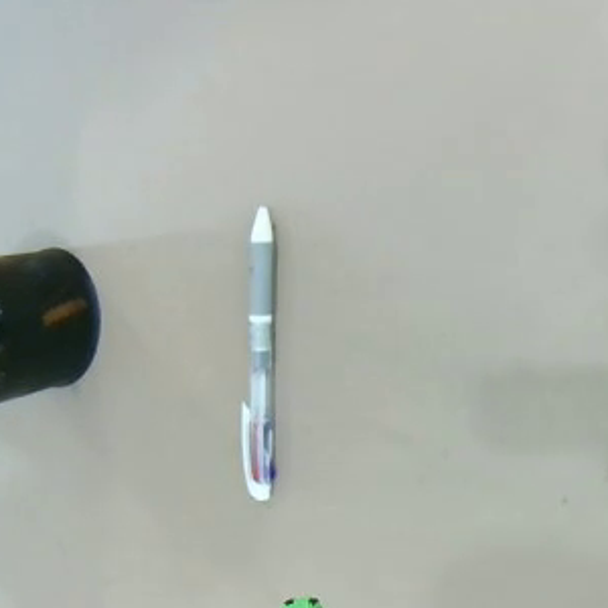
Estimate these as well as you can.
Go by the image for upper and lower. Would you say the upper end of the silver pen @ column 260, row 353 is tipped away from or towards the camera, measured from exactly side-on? Towards the camera.
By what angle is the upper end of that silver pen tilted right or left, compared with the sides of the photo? 2° right.
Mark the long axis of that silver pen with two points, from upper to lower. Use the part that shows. column 267, row 207 and column 259, row 499
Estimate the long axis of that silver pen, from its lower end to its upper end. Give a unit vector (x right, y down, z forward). [0.04, -0.99, -0.12]
